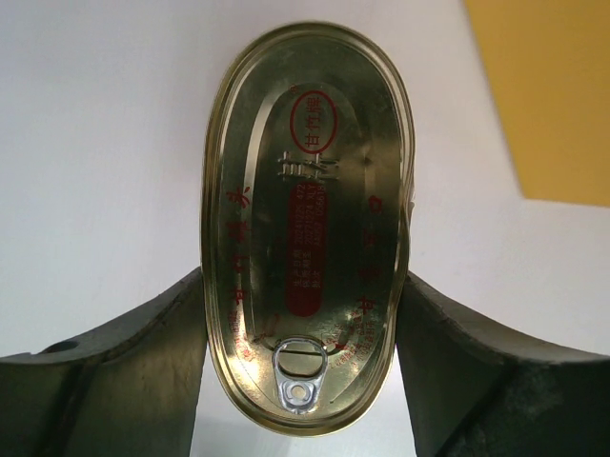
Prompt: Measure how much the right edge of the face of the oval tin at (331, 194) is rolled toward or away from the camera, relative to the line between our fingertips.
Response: Toward the camera by 4 degrees.

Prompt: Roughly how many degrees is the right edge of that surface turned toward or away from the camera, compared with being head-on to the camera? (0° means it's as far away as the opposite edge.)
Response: 0 degrees.

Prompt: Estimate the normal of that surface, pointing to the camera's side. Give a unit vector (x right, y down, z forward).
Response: x=-0.07, y=0.19, z=-0.98

